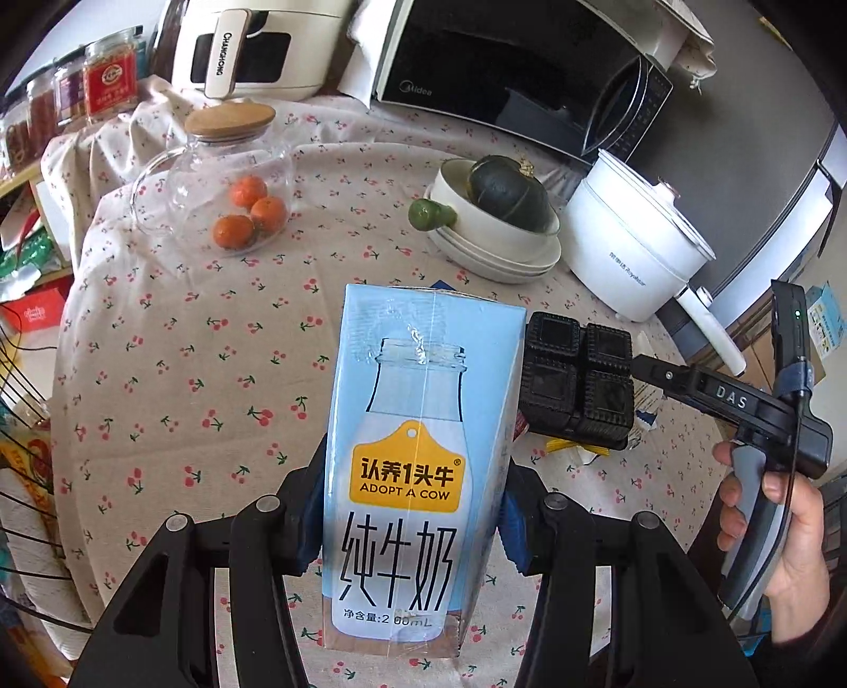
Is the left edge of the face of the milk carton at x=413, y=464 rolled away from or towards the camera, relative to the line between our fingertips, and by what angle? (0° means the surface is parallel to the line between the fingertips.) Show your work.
Normal (right, down, forward): x=0.05, y=-0.18, z=-0.98
Line between the fingertips: x=1.00, y=0.01, z=0.04
Result: 1° towards the camera

